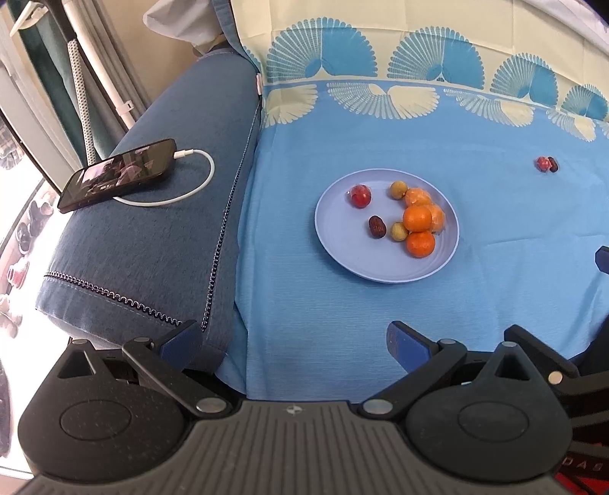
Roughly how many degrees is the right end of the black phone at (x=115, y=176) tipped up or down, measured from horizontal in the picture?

up by 22°

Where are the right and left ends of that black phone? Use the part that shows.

(x=178, y=153) and (x=55, y=203)

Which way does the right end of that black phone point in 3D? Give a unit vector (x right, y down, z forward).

(0.96, -0.25, 0.16)

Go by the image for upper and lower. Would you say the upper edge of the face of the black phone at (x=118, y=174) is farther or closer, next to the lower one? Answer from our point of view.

farther

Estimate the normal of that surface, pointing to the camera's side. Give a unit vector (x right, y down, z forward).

(-0.01, -0.58, -0.82)

